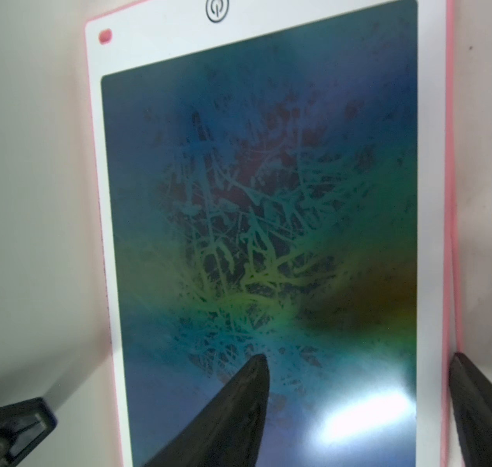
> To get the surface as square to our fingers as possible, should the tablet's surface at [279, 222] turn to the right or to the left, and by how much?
turn it 17° right
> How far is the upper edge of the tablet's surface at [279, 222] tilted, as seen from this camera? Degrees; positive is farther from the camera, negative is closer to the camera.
-6
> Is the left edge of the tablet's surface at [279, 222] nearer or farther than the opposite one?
farther
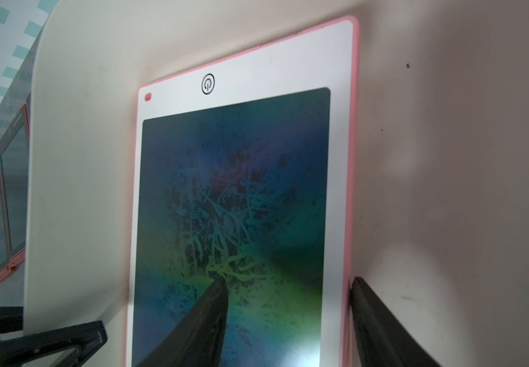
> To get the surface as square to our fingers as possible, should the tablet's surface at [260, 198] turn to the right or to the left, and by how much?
turn it 27° right
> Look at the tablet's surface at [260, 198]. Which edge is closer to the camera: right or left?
right
